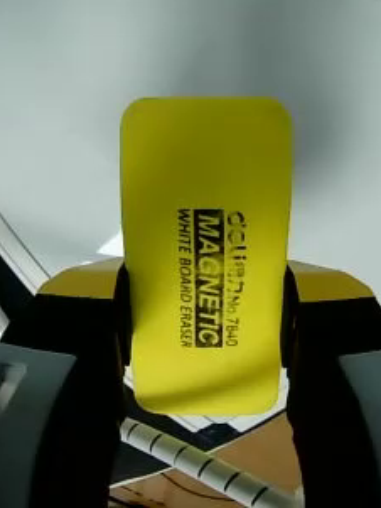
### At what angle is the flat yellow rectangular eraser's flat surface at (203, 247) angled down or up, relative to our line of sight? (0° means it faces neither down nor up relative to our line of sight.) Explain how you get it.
Normal (right, down, forward): x=-0.05, y=0.26, z=-0.96
Result: 14 deg down

